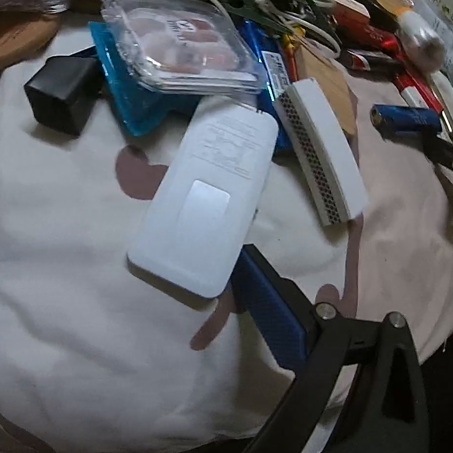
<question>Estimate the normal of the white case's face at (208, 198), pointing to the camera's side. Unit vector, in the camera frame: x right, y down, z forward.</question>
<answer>(0.28, -0.19, -0.94)</answer>
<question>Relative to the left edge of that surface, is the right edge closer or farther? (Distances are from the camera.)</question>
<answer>farther</answer>
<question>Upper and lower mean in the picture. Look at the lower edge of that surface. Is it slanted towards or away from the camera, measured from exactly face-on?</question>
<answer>towards the camera</answer>
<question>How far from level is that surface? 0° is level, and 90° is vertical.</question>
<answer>7 degrees</answer>
